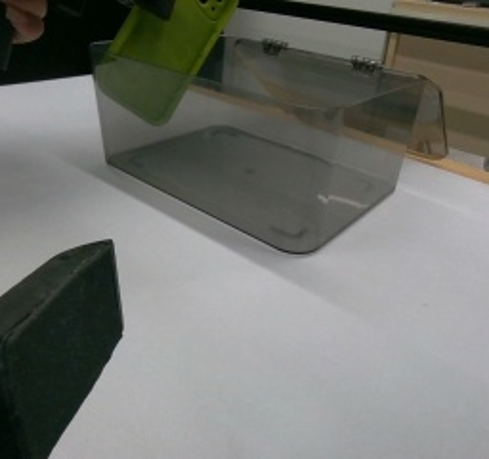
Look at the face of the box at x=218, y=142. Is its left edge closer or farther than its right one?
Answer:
farther
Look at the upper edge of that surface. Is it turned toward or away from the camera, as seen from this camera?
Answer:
toward
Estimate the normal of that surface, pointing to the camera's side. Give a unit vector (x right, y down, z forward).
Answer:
[-0.65, 0.39, -0.66]
